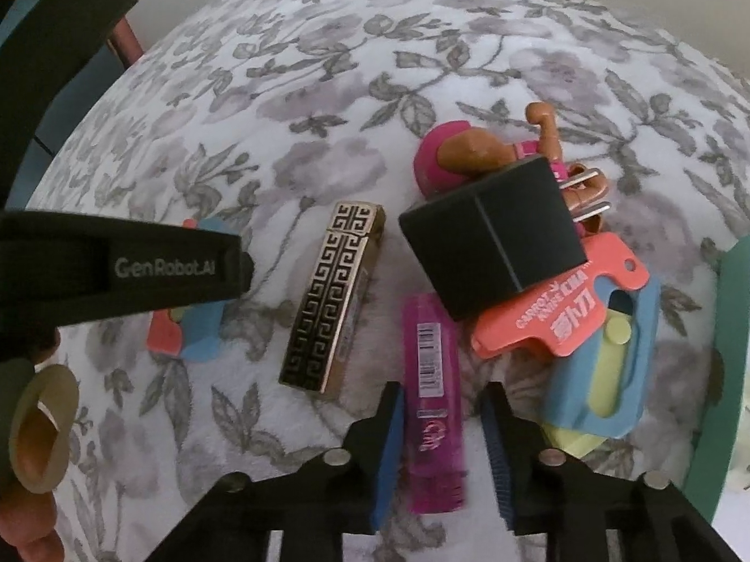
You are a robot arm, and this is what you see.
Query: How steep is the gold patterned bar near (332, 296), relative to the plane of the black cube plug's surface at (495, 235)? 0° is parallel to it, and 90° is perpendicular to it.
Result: 44 degrees.
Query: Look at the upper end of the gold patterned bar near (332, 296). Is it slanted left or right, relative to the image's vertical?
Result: Right.
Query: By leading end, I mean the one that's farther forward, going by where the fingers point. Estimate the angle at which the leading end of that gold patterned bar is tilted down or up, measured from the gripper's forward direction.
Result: 56 degrees up.
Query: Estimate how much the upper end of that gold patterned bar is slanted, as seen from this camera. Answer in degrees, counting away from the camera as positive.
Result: 16
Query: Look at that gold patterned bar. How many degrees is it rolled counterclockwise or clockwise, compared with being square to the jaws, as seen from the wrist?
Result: 13 degrees clockwise.
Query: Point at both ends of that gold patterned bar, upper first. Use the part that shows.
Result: (364, 200) and (307, 394)
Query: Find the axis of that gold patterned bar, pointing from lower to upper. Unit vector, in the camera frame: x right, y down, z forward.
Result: x=0.25, y=-0.91, z=0.32
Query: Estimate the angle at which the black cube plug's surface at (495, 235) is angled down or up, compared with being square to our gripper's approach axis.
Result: 11 degrees down.
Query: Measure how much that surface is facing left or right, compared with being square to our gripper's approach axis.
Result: 5 degrees left.
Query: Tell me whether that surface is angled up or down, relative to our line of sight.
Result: Down.
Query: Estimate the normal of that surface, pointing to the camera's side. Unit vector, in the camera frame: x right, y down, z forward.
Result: x=-0.24, y=0.38, z=-0.89
